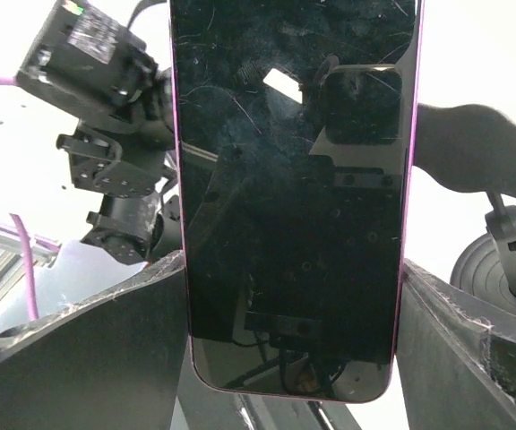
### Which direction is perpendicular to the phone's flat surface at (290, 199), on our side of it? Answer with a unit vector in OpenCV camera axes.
[-0.19, 0.28, -0.94]

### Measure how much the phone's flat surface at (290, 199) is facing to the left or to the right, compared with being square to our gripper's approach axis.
7 degrees left

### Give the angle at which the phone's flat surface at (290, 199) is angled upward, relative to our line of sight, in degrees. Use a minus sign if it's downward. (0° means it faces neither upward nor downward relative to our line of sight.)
-14

